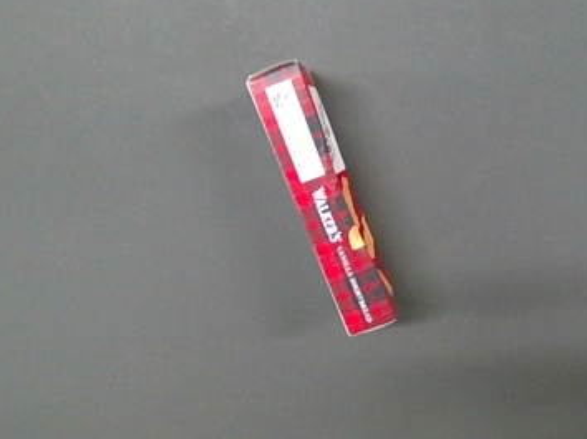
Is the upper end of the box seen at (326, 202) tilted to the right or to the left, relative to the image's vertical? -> To the left.
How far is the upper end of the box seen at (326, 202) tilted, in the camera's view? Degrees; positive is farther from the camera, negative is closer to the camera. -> -6
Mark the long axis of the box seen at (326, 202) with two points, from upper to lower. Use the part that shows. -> (276, 65) and (373, 330)
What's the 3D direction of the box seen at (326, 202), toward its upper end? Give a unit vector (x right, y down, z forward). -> (-0.35, -0.93, -0.11)
